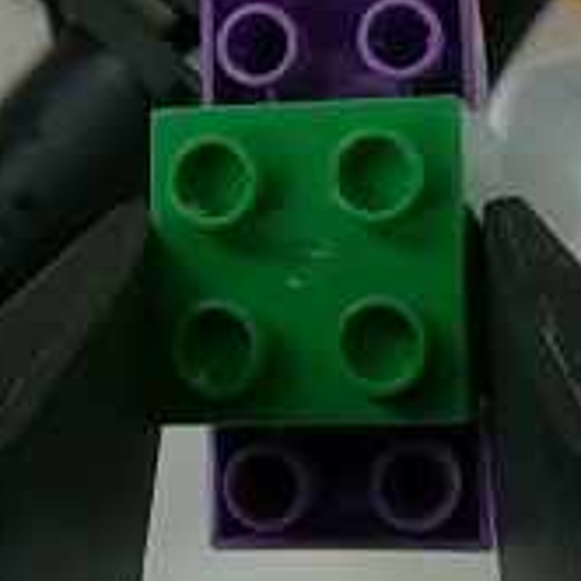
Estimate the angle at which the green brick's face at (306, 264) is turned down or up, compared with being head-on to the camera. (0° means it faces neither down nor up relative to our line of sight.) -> 4 degrees down
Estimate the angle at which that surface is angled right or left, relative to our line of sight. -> 9 degrees left
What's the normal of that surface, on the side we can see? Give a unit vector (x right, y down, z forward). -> x=-0.17, y=0.08, z=-0.98
